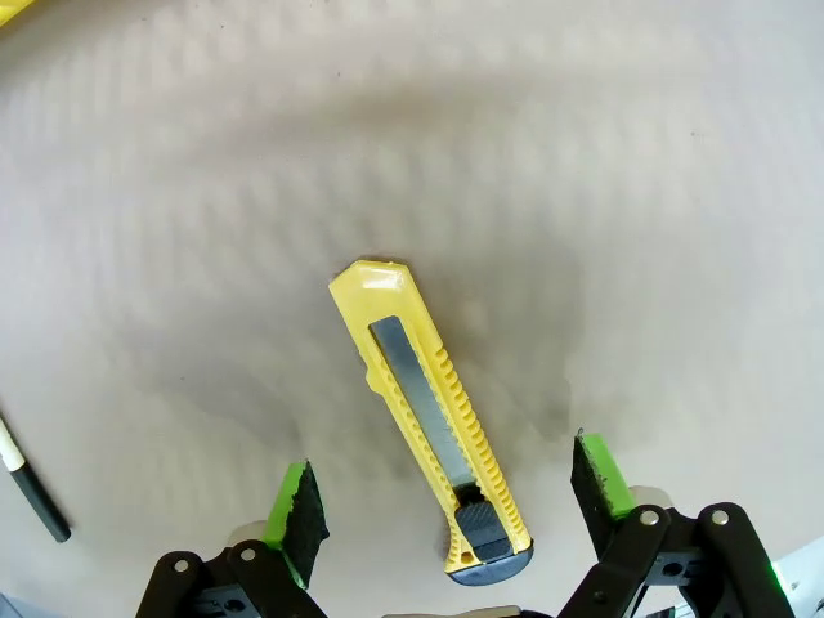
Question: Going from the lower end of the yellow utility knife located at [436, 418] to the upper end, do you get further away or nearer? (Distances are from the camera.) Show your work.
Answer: Ends: upper [363, 258]; lower [511, 576]
Axis, lower to upper (right, down, forward): [-0.38, -0.87, -0.31]
Result: Nearer

